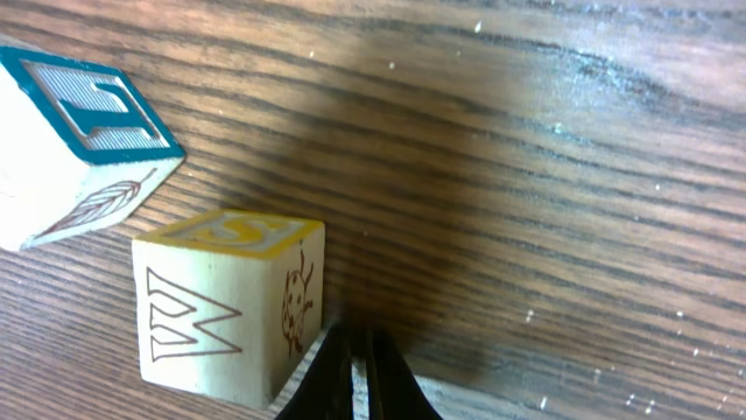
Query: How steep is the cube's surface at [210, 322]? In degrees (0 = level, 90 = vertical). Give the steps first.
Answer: Normal (right, down, forward): [-0.16, 0.20, -0.97]
Up: [-0.21, 0.19, -0.96]
Result: 3°.
